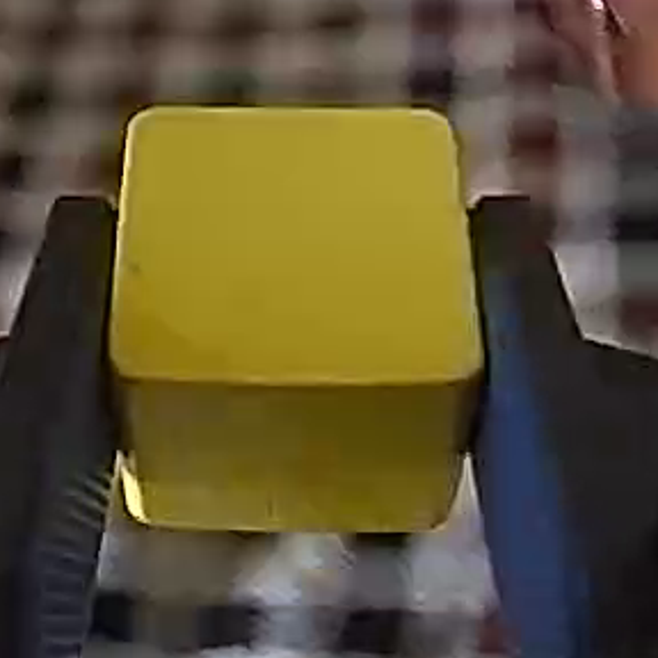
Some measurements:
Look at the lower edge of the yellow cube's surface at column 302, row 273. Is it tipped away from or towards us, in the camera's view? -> towards
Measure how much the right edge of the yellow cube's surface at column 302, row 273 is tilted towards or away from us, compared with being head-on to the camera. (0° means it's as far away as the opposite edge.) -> 1° towards
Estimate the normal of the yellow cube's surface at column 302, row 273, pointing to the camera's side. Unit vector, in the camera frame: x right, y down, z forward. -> x=0.00, y=-0.50, z=-0.87
